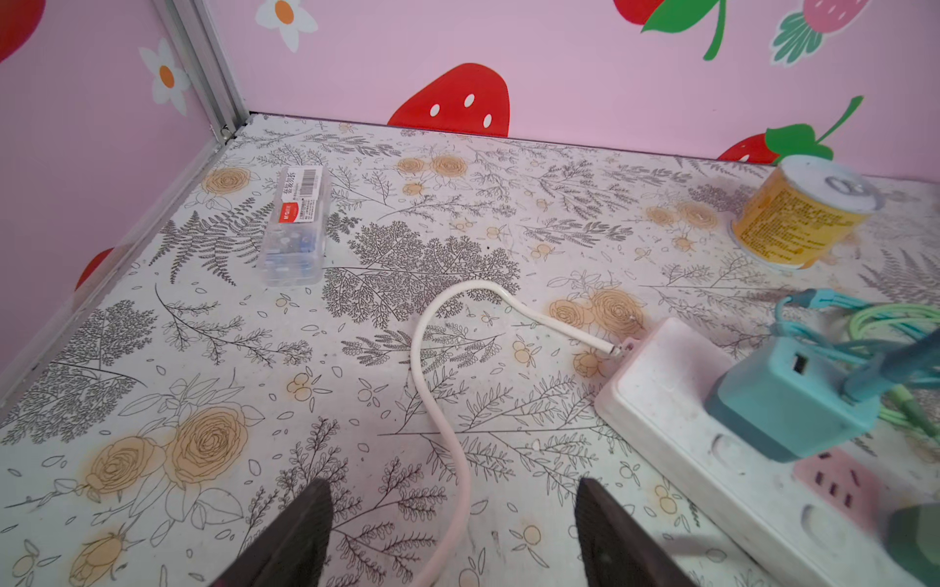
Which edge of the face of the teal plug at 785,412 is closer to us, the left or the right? Right
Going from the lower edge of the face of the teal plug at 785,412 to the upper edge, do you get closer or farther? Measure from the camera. Closer
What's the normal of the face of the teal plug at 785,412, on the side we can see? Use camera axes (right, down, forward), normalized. x=-0.69, y=0.49, z=-0.54
